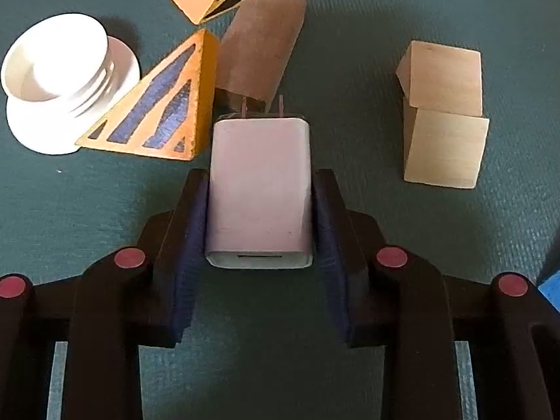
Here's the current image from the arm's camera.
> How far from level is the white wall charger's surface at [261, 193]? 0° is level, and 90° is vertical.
6°
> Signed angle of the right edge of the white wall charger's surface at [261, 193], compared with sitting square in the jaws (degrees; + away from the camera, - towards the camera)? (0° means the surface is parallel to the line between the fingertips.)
-3
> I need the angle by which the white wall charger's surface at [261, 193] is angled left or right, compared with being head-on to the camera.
left by 2°
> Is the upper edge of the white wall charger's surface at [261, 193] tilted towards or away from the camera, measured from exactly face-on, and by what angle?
away by 16°
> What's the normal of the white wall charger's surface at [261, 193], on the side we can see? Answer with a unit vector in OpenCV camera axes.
x=0.00, y=-0.24, z=-0.97
